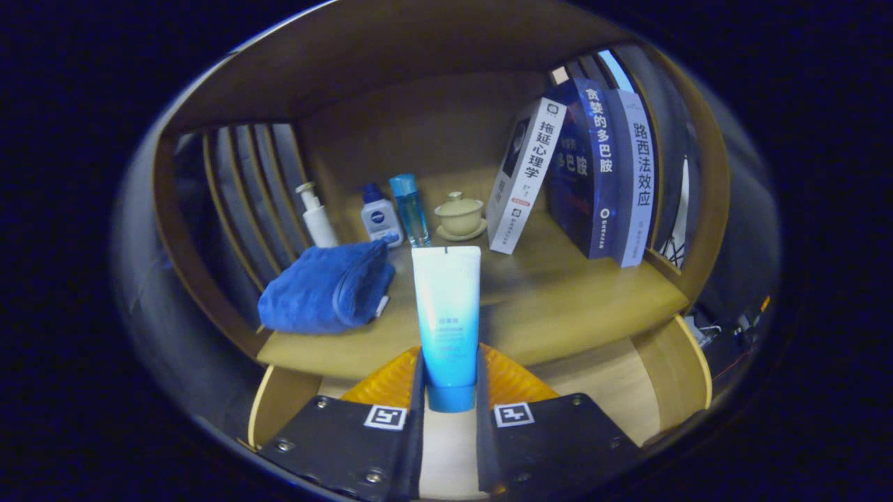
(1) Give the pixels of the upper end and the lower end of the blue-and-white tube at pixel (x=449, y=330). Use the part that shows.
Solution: (x=445, y=246) and (x=453, y=413)
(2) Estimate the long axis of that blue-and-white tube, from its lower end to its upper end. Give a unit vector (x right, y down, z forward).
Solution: [-0.03, -1.00, 0.06]
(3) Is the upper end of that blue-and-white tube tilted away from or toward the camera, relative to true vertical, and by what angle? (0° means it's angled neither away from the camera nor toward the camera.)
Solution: 30 degrees away from the camera.
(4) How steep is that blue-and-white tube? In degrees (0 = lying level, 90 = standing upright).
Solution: 55 degrees.
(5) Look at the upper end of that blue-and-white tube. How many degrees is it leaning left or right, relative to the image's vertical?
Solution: 3 degrees left.
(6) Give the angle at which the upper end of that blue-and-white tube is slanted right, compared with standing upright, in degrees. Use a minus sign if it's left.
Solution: 20
